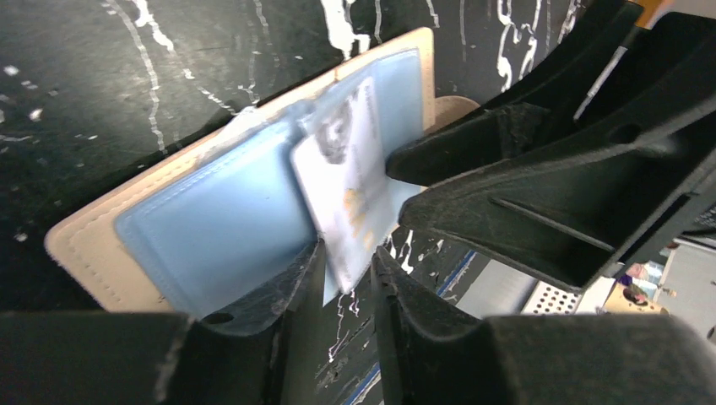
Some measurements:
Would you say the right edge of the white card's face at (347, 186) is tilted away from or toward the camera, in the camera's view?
away
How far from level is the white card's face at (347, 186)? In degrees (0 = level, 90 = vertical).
7 degrees
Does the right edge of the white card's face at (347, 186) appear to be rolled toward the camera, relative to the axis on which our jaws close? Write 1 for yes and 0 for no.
0
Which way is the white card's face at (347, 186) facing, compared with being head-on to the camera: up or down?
down
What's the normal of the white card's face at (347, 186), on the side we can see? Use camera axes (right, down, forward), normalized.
x=0.81, y=0.28, z=-0.52
